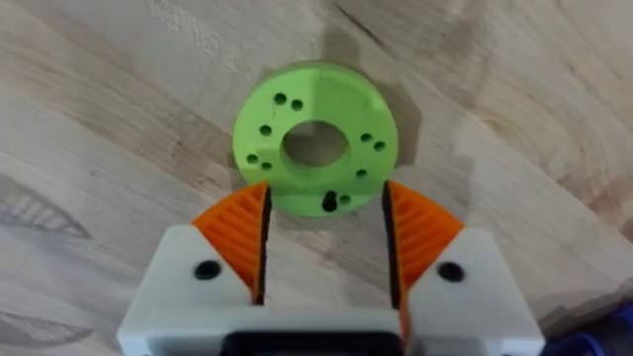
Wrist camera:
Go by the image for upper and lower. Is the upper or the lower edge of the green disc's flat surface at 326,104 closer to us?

Upper.

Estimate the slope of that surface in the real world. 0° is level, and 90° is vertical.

1 deg.

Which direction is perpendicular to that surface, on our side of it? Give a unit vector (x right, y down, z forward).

(-0.01, 0.52, -0.85)

